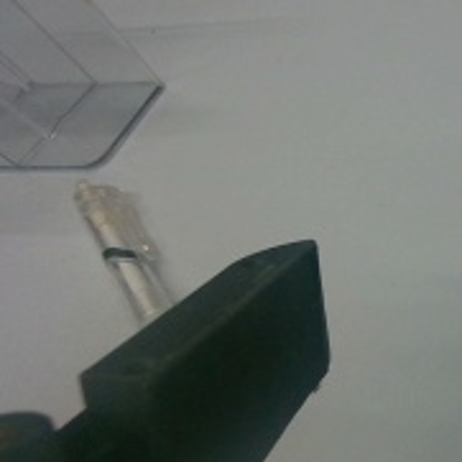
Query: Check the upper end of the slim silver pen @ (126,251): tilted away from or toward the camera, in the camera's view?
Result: away from the camera
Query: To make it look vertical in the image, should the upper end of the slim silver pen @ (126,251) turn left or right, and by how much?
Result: turn it 26° right
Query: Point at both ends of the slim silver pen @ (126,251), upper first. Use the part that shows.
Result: (92,179) and (159,319)
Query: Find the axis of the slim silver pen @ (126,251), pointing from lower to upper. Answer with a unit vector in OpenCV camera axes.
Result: (-0.33, -0.56, 0.76)
